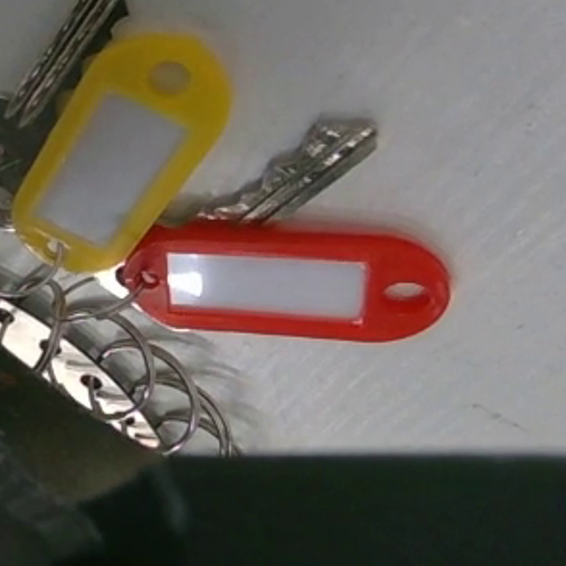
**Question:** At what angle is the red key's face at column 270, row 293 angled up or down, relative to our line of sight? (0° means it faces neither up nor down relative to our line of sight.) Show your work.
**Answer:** Normal (right, down, forward): x=-0.06, y=0.65, z=-0.76
Result: 41 degrees down

